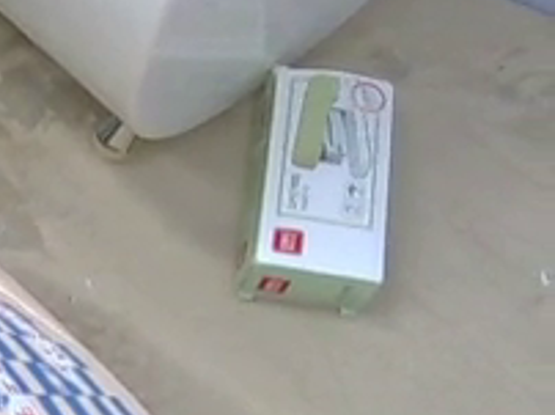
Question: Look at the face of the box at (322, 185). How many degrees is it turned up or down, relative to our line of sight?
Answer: 30° up

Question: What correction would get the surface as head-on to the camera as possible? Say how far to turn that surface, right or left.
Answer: turn it 20° left

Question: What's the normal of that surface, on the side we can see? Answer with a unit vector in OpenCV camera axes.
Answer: [0.27, -0.46, -0.85]

